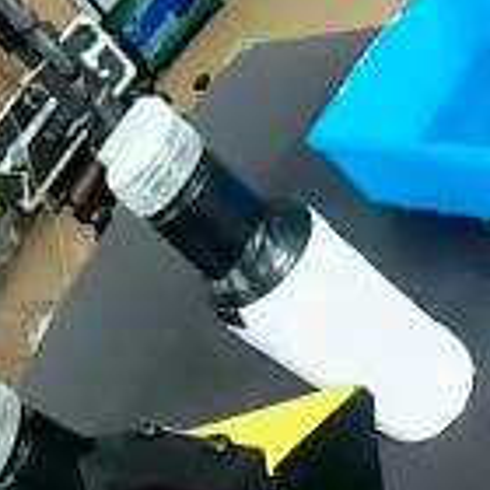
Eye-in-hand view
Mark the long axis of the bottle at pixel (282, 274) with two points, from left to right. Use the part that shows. (115, 126) and (464, 406)
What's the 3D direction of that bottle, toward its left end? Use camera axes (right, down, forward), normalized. [-0.74, -0.57, -0.35]
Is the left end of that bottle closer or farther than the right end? closer
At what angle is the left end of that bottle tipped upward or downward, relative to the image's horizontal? 39 degrees upward
